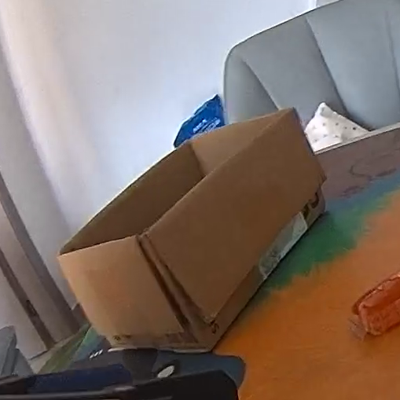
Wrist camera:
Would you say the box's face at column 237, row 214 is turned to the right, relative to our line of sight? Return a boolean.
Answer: true
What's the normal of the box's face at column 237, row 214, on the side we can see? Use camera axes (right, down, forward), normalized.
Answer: (0.58, -0.22, -0.79)
